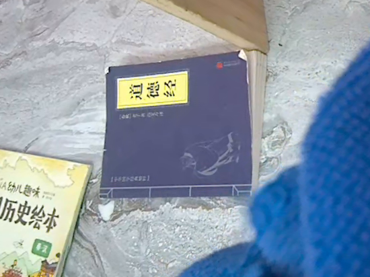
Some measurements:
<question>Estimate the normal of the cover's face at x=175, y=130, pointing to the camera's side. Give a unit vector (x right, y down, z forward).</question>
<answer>x=-0.68, y=-0.10, z=-0.73</answer>
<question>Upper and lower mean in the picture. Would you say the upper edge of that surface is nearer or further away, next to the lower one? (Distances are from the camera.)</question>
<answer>further away</answer>
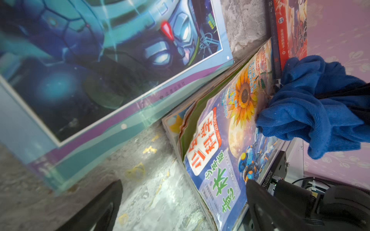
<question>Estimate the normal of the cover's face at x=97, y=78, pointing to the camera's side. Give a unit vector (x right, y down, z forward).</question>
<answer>x=0.62, y=0.15, z=-0.77</answer>
